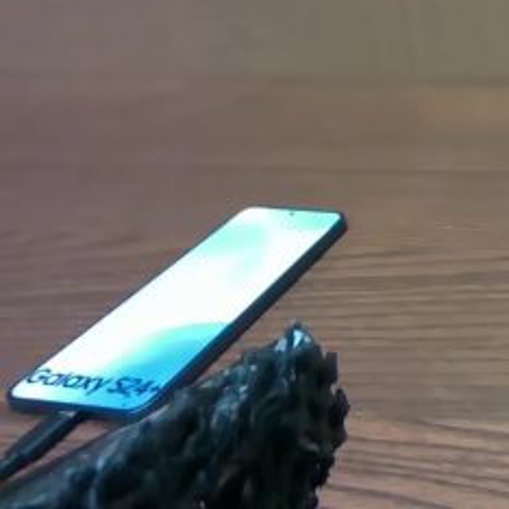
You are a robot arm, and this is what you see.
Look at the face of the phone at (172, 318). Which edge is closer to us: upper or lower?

The lower edge.

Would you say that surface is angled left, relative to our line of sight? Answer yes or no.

Yes.

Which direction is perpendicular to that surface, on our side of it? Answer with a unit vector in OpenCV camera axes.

(-0.31, -0.81, -0.50)

